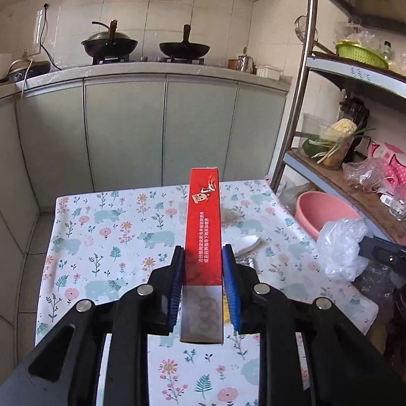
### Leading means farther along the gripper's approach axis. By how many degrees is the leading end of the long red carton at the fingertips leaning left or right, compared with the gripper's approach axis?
1° right

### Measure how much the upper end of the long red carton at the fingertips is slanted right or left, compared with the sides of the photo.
1° right

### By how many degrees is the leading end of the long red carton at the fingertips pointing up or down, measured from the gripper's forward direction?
33° up

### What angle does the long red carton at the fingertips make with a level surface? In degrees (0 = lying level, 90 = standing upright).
13°

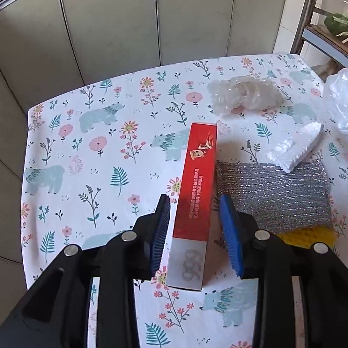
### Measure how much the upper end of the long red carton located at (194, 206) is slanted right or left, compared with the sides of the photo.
7° right

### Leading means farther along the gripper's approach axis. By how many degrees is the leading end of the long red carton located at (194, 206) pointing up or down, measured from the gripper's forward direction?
38° up

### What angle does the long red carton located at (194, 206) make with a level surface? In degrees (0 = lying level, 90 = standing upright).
1°

